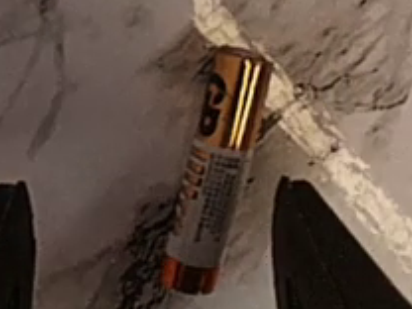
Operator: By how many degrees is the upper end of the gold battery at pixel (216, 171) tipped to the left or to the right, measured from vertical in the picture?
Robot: 14° to the right
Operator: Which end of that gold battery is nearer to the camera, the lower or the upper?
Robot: The upper end
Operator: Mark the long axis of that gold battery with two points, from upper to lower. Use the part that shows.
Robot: (245, 49) and (183, 292)
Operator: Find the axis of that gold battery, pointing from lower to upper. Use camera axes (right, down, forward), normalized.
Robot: (0.23, -0.95, -0.20)
